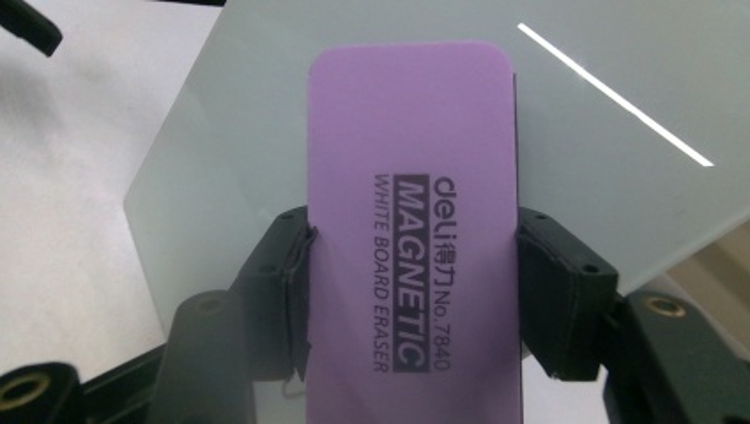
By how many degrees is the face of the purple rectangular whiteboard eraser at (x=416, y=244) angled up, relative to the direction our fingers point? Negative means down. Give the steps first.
Normal (right, down, forward): x=-0.12, y=-0.03, z=-0.99
Fingers: x=-0.01, y=-0.30, z=0.96
Result: 19
